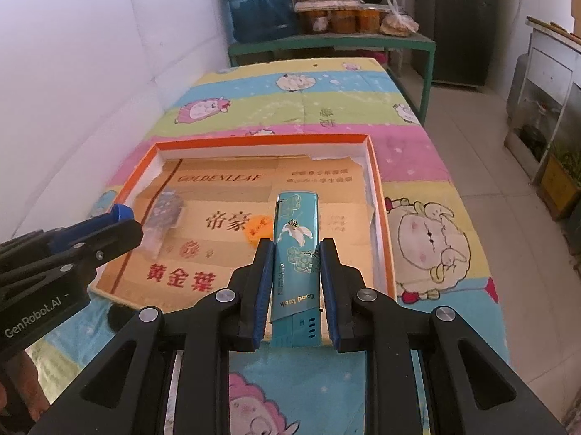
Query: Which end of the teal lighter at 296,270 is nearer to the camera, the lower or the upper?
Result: The lower end.
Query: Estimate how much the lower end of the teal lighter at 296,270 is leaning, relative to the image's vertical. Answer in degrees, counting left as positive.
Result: 2
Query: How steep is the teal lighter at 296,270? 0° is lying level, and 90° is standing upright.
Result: 14 deg.
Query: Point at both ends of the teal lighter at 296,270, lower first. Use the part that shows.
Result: 293,347 and 299,191
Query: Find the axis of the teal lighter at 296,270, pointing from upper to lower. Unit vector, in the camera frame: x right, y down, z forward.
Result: (-0.05, 0.91, -0.42)
